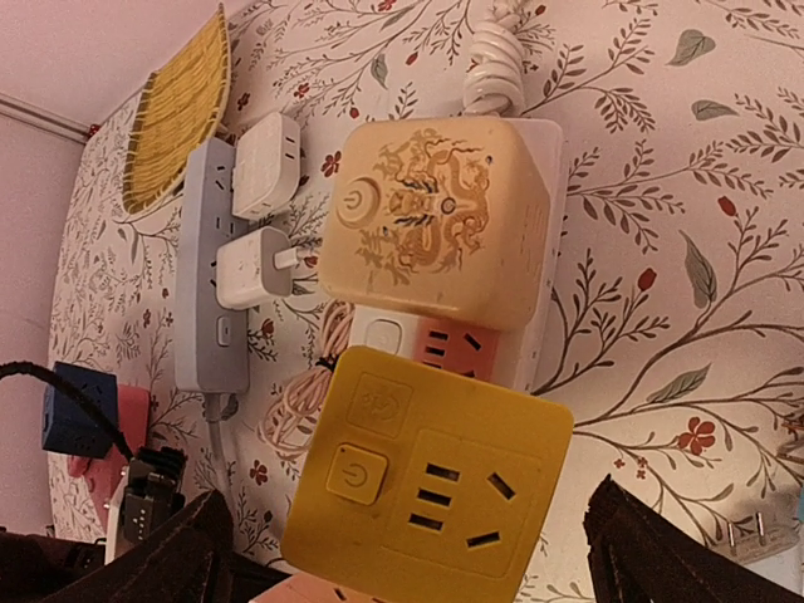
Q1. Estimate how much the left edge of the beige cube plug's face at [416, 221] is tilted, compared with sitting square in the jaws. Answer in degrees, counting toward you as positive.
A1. -26

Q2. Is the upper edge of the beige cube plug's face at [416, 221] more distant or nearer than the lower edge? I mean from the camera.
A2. More distant.

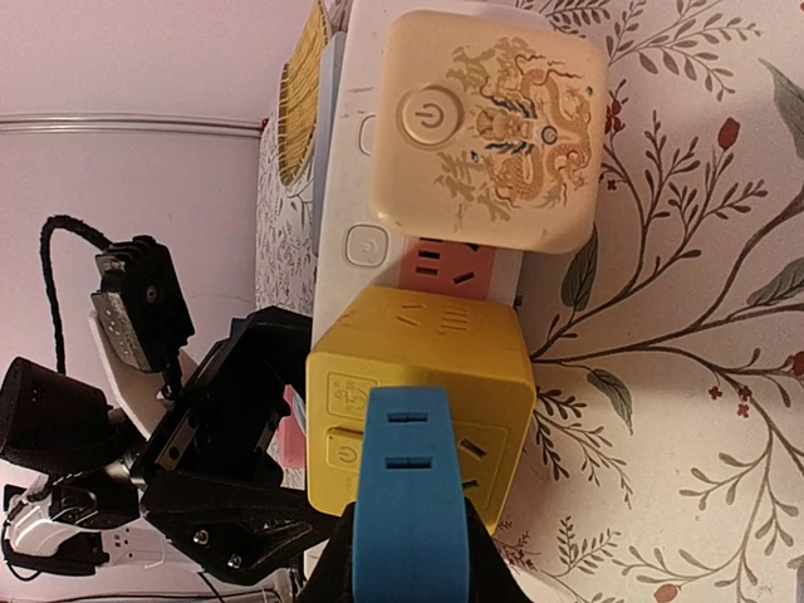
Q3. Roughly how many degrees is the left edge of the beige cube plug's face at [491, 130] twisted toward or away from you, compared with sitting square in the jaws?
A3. 6° away.

